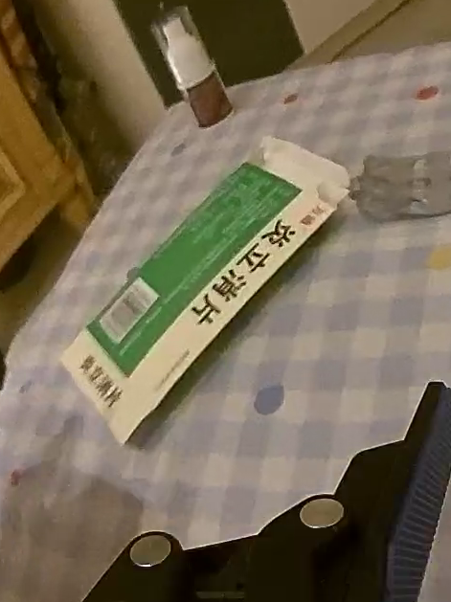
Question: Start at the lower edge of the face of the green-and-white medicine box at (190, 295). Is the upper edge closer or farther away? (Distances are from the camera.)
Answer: farther away

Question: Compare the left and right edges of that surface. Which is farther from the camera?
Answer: the left edge

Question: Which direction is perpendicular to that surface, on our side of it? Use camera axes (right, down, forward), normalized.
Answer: x=-0.44, y=-0.56, z=-0.70

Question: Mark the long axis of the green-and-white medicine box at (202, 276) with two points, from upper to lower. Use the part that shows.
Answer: (328, 150) and (88, 412)

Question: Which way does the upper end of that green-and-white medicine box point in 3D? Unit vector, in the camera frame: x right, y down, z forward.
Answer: x=0.68, y=-0.72, z=0.15

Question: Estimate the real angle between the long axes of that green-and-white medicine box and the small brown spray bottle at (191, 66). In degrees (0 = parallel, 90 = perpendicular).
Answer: 86°

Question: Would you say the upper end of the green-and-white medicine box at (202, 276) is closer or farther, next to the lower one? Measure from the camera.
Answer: farther

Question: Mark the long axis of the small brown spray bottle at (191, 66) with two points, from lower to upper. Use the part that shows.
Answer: (219, 122) and (166, 10)

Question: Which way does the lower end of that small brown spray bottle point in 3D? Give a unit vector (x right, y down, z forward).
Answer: x=0.53, y=0.71, z=0.46

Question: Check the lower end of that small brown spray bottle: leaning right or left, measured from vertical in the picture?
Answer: right

